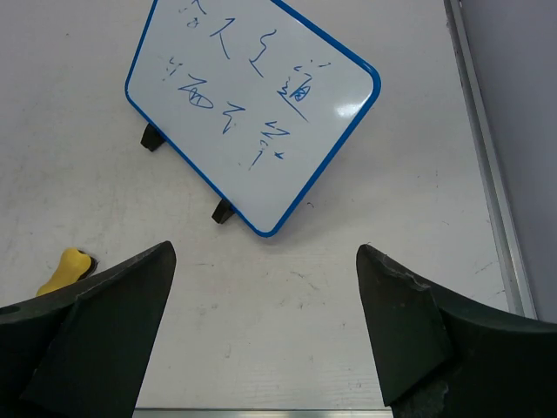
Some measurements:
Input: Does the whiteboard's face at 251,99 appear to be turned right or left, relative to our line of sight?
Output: left
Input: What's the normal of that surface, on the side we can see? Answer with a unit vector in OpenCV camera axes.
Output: [-0.52, 0.18, -0.84]
